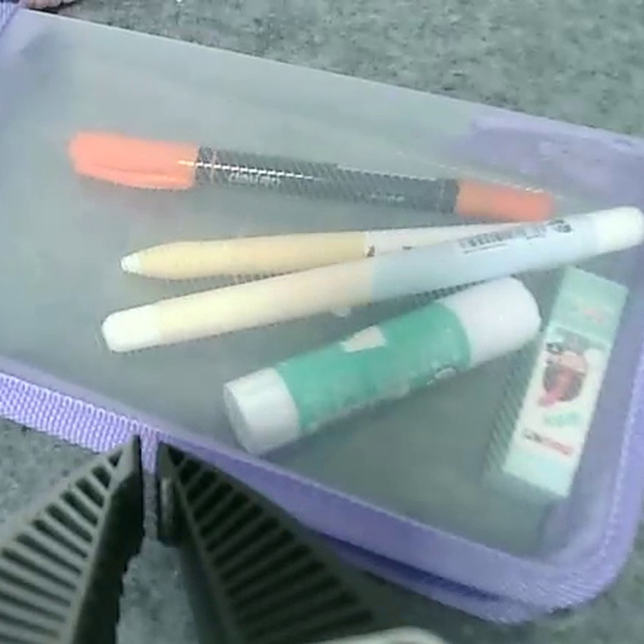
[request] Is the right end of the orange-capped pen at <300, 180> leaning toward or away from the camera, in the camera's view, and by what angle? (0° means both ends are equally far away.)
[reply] away by 4°
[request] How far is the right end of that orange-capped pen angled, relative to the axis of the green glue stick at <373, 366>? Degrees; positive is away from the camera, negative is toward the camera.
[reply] -17
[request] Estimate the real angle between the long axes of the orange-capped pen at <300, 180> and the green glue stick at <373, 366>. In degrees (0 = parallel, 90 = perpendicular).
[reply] 31°
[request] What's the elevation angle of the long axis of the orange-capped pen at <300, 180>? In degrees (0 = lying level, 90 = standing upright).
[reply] 2°
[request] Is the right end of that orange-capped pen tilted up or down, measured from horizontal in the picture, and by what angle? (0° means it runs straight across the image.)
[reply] down by 7°
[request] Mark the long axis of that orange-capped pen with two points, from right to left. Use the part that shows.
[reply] <553, 209> and <69, 152>
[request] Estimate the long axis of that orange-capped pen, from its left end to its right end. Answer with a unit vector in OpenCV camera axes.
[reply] [0.98, 0.14, 0.12]
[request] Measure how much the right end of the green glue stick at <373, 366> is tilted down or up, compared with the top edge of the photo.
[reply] up by 22°
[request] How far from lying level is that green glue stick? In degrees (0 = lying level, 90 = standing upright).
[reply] 1°
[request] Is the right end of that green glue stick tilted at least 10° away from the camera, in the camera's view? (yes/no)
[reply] yes
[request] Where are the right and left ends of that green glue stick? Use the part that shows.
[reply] <534, 299> and <231, 424>
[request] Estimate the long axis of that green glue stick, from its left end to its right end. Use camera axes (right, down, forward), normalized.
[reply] [0.88, -0.36, 0.32]
